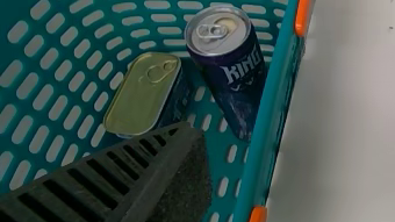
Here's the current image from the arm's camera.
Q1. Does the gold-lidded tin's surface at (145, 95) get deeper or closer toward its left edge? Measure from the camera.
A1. Deeper.

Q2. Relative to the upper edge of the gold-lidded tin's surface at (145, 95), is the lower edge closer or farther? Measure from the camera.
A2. Closer.

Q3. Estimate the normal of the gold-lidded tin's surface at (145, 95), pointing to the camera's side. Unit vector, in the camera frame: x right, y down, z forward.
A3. x=-0.36, y=-0.53, z=-0.77

